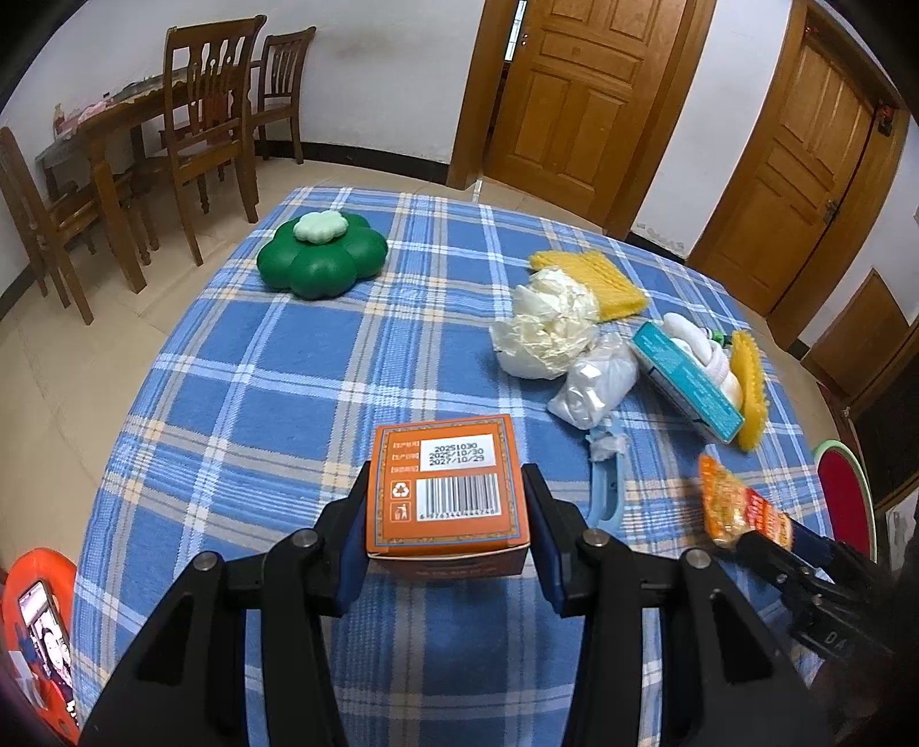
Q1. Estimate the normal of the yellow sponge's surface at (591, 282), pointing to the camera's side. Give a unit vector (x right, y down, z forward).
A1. (0.18, -0.66, -0.73)

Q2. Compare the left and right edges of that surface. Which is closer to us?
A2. The left edge

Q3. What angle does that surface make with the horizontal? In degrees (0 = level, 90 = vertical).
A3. 3°

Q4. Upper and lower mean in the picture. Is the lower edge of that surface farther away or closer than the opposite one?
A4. Closer

